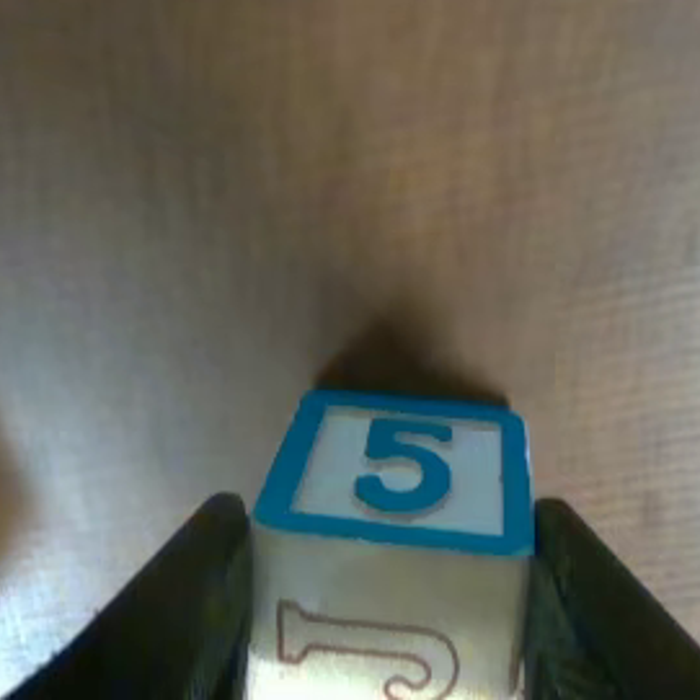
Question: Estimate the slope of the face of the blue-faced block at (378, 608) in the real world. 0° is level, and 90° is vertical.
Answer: 9°

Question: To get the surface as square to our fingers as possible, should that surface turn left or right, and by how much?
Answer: Turn it right by 5°

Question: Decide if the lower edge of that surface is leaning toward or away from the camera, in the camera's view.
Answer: Away

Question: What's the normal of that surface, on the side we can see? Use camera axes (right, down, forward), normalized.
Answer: (-0.13, 0.28, -0.95)

